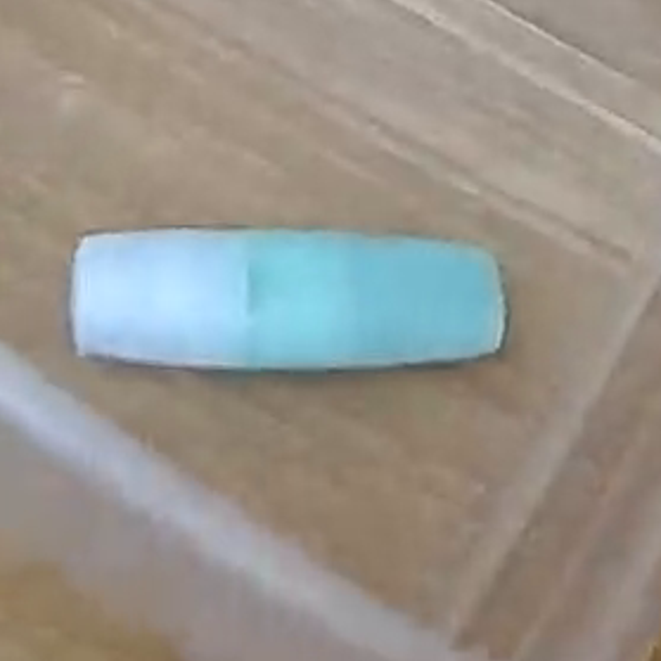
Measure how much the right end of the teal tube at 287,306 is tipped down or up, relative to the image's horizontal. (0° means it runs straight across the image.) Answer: 0°
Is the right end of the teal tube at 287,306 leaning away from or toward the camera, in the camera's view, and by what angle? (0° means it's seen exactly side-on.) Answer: Away from the camera by 7°
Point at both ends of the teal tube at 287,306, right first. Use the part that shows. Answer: 508,302 and 66,302
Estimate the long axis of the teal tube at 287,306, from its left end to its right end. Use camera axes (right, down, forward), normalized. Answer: x=0.99, y=-0.01, z=0.15
